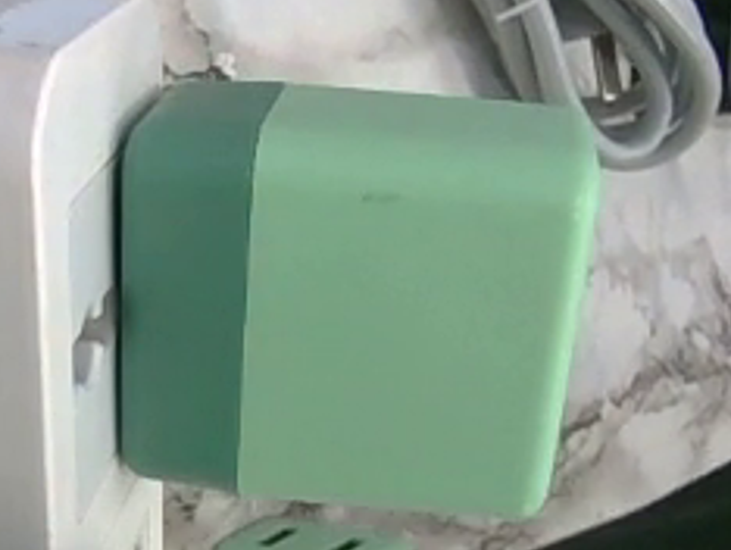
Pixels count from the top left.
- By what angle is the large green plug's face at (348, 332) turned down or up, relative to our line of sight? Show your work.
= Normal (right, down, forward): (0.00, 0.33, -0.94)
Result: Down by 22°
